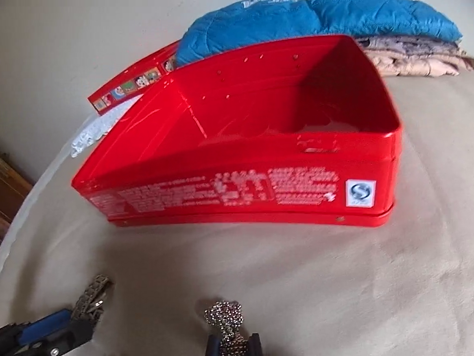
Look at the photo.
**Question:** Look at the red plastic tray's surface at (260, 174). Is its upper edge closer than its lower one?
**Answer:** yes

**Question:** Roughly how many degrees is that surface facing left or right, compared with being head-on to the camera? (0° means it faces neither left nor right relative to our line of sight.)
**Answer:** left by 15°

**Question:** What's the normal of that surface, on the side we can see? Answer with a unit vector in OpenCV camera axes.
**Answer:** (-0.25, 0.68, -0.69)

